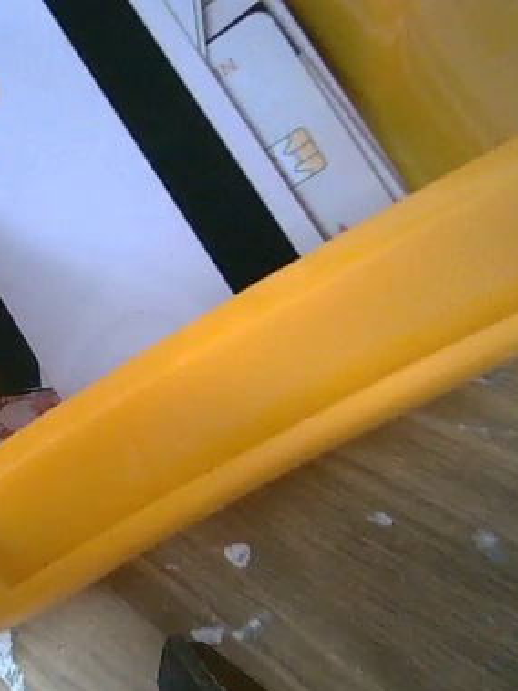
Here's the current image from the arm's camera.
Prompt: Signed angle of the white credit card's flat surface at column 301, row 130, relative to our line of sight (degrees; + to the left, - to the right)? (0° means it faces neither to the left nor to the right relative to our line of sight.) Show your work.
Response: Normal (right, down, forward): [0.05, -0.16, -0.99]
Result: -5

